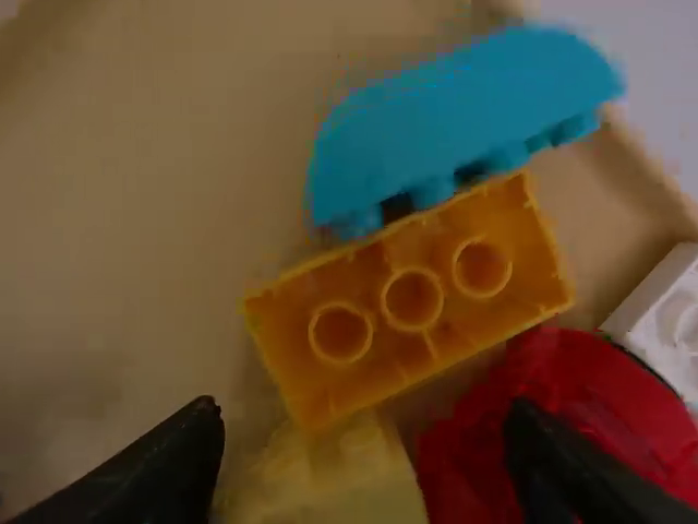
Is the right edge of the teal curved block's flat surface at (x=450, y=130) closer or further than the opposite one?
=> further
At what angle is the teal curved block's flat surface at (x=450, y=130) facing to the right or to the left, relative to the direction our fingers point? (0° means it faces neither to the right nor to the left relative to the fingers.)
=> 7° right
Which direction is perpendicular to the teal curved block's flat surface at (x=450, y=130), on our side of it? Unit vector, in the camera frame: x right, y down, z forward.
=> (0.09, 0.03, -1.00)
